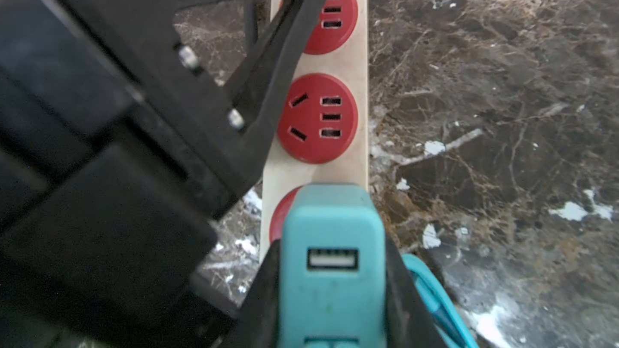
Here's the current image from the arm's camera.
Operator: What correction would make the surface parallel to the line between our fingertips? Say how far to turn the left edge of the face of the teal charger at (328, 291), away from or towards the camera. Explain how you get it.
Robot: Normal (right, down, forward): x=-0.09, y=0.08, z=-0.99
Line between the fingertips: x=1.00, y=0.02, z=-0.08
Result: Turn it 1° towards the camera
